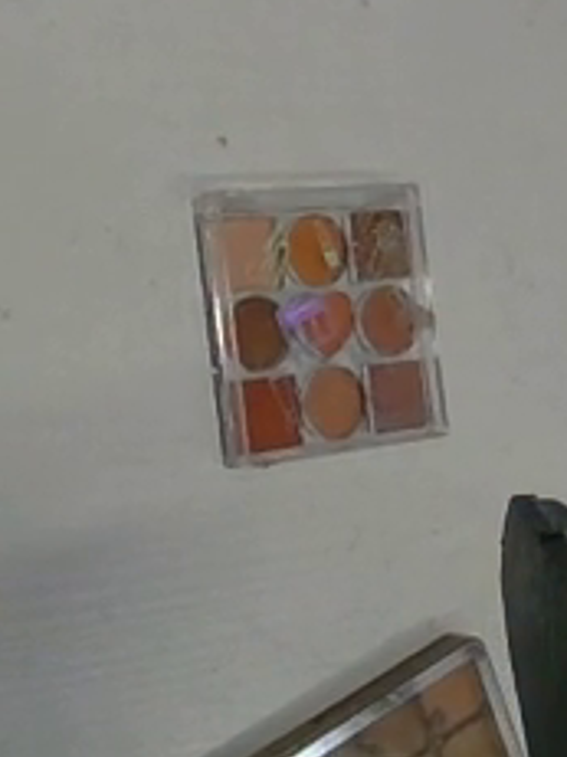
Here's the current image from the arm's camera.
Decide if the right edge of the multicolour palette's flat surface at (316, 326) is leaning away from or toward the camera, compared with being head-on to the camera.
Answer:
away
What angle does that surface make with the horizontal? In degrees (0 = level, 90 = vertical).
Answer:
2°
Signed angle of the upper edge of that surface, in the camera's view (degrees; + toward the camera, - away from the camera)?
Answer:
-8
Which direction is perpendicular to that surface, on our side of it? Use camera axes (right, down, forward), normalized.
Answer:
(0.50, -0.08, -0.86)
